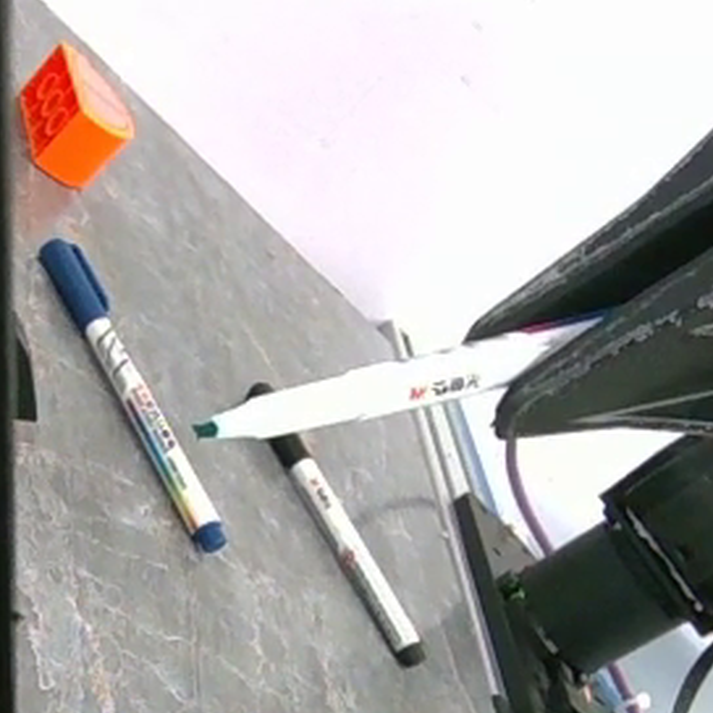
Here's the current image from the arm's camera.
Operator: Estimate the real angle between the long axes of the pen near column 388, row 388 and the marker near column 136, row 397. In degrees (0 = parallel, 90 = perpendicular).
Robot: 83°
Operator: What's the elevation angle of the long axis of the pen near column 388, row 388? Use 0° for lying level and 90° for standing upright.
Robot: 45°
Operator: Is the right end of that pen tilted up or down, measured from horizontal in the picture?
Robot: up
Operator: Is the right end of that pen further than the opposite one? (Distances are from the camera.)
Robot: yes
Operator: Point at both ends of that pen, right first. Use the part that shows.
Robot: column 601, row 333 and column 196, row 437
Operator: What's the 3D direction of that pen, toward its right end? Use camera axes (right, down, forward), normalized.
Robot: (0.90, -0.20, 0.39)
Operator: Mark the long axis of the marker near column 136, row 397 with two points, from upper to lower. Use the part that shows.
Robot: column 51, row 239 and column 217, row 551
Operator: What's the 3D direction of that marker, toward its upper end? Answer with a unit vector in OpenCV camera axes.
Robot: (-0.49, -0.77, 0.42)
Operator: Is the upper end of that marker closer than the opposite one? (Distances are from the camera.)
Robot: no
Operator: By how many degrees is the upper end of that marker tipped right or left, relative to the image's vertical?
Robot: left by 28°
